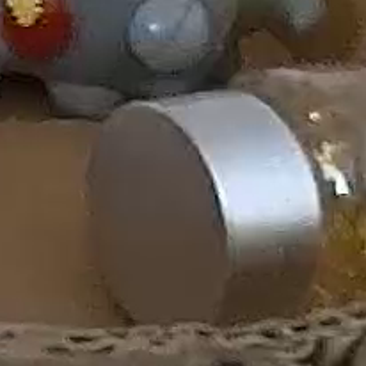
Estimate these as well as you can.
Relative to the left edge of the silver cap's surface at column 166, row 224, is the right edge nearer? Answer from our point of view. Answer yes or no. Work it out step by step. Normal (right, down, forward): x=-0.76, y=0.13, z=-0.63
Result: yes
